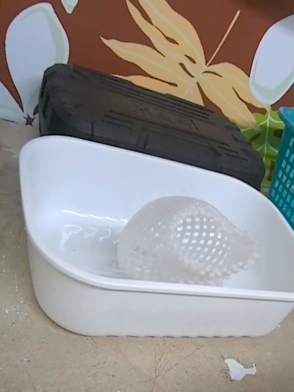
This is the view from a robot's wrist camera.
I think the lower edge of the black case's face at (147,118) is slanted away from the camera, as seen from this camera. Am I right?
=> No.
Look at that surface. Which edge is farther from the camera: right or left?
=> The right edge.
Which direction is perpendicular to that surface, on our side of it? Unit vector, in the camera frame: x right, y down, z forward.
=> (0.32, -0.82, -0.47)
